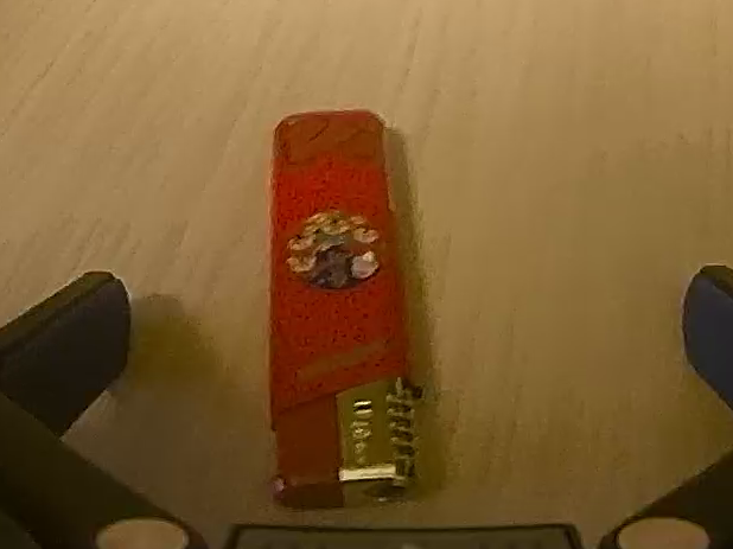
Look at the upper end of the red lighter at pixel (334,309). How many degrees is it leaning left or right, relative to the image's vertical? 4° left
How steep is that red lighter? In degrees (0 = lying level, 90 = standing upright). 1°
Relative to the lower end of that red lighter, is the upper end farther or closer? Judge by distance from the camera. farther
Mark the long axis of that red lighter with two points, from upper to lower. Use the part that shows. (322,111) and (349,506)
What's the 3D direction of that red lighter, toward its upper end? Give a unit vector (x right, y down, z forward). [-0.08, -0.81, 0.58]
